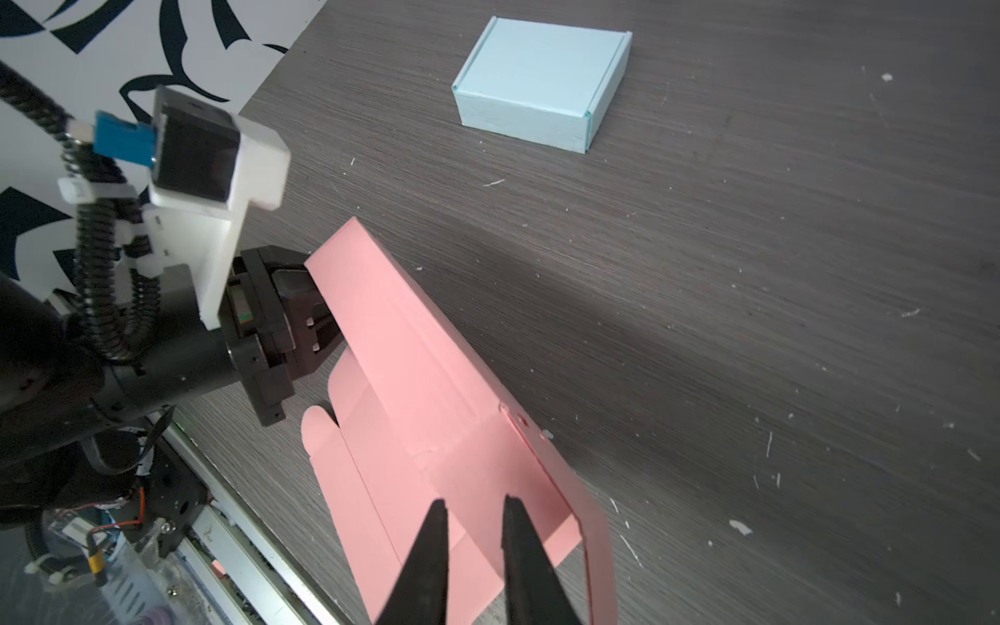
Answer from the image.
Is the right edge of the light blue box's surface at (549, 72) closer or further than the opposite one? Closer.
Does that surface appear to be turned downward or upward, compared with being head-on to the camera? Upward.
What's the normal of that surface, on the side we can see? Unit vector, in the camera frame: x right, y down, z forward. (-0.17, -0.33, -0.93)
